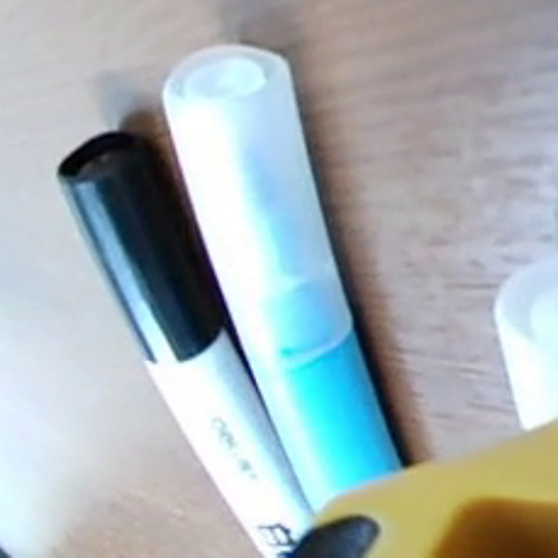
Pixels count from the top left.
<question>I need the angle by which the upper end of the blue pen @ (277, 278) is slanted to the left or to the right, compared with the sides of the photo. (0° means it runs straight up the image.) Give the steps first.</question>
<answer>Ends: upper (223, 46); lower (353, 500)
Result: 16 degrees left</answer>
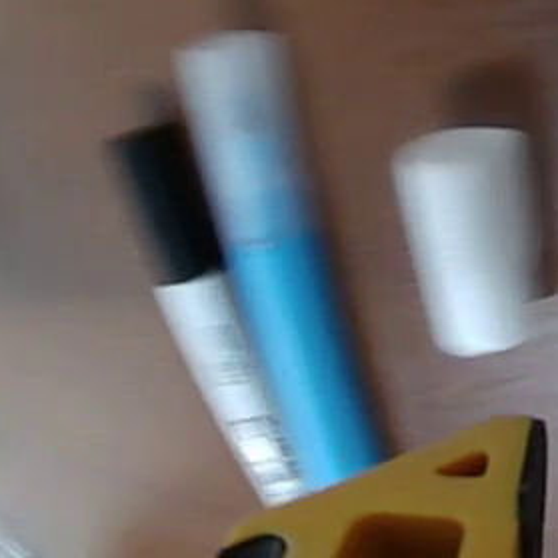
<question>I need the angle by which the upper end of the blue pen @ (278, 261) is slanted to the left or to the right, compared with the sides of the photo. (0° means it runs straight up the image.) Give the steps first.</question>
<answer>Ends: upper (221, 33); lower (355, 480)
Result: 17 degrees left</answer>
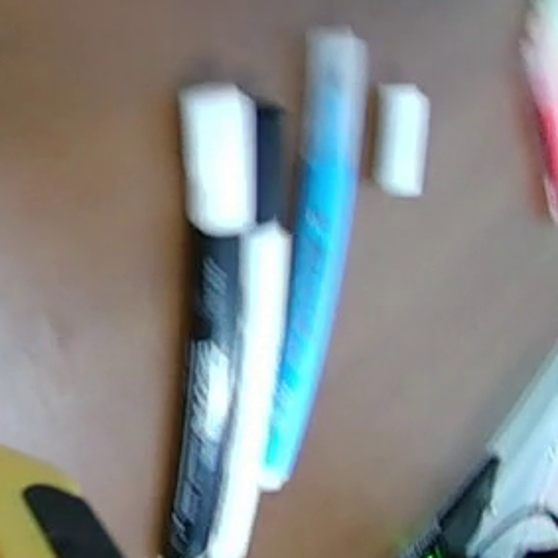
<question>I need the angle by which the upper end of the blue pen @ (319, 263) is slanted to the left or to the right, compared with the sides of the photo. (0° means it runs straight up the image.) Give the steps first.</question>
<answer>Ends: upper (335, 29); lower (269, 490)
Result: 8 degrees right</answer>
